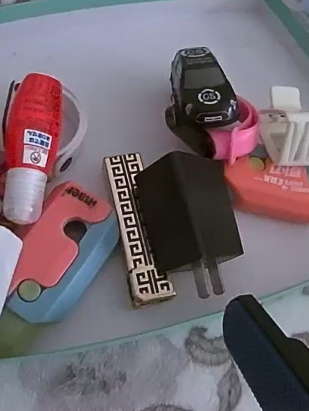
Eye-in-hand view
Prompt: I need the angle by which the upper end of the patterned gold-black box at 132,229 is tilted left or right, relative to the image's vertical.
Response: left by 13°

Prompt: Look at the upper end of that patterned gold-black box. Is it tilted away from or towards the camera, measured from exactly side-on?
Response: away from the camera

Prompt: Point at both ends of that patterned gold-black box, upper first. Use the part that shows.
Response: 114,154 and 148,304

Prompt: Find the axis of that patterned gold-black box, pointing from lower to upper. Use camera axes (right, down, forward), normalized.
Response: [-0.24, -0.90, 0.36]

